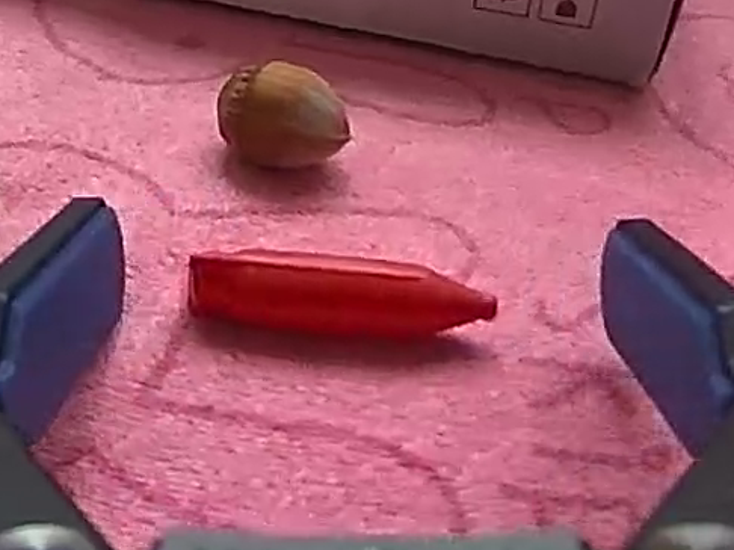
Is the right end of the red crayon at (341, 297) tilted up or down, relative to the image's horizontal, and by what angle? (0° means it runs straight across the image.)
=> Down by 5 deg
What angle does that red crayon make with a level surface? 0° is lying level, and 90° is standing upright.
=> 1 deg
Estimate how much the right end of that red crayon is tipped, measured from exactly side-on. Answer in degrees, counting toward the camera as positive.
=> -3
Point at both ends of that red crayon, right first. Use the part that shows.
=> (496, 308) and (187, 281)
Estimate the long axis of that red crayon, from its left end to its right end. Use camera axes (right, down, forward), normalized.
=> (0.99, 0.08, 0.07)
